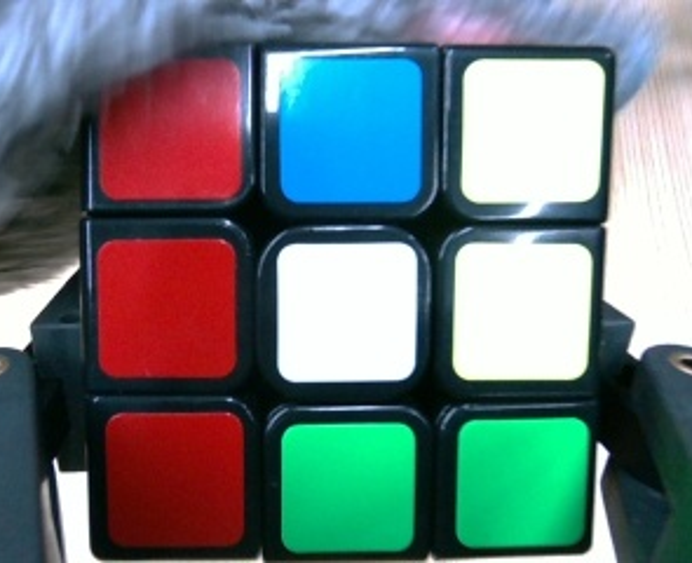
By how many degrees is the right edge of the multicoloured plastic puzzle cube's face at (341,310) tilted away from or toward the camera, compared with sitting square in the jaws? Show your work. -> Normal (right, down, forward): x=0.13, y=0.06, z=-0.99
Line between the fingertips: x=0.99, y=0.00, z=0.14
Result: Toward the camera by 1 degree.
